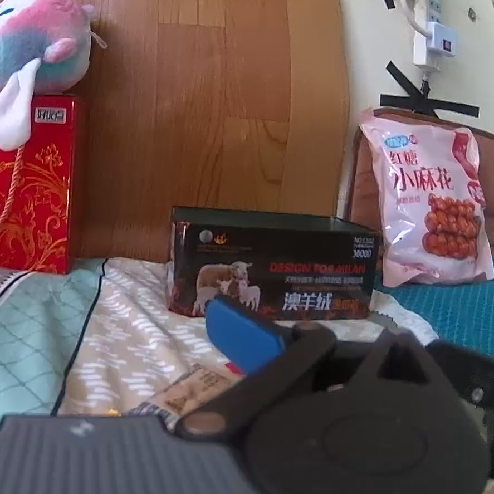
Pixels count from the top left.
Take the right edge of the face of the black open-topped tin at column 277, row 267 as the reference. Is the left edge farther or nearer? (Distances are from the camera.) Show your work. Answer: Normal (right, down, forward): x=0.24, y=0.19, z=-0.95
Result: nearer
